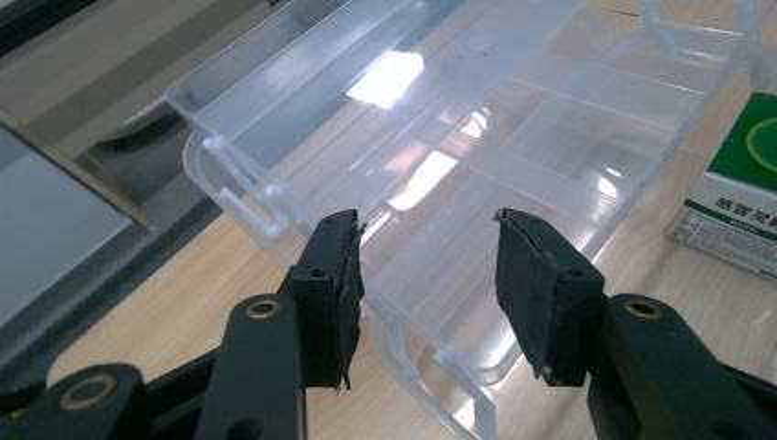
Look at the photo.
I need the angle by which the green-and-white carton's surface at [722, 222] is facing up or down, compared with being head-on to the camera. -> down by 47 degrees
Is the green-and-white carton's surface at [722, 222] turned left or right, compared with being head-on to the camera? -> left
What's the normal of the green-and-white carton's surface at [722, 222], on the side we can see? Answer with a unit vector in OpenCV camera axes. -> x=-0.67, y=0.69, z=-0.27
